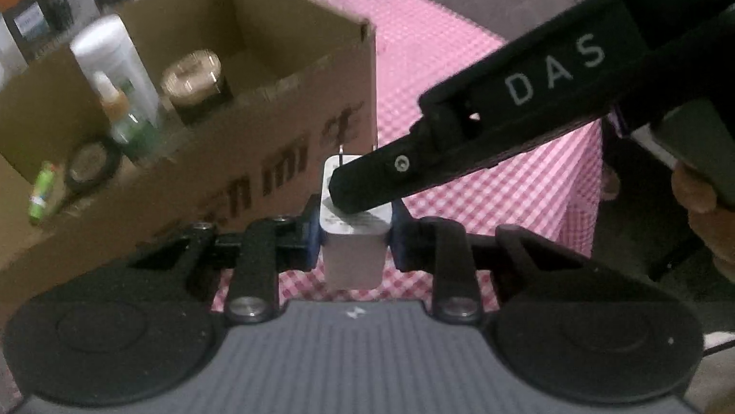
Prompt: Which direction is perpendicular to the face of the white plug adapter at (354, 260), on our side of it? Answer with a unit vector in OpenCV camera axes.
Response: (-0.01, 0.76, -0.65)

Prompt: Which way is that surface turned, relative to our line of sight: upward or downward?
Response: Down.

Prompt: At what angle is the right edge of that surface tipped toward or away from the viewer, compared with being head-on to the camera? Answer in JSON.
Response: {"direction": "toward", "degrees": 3}

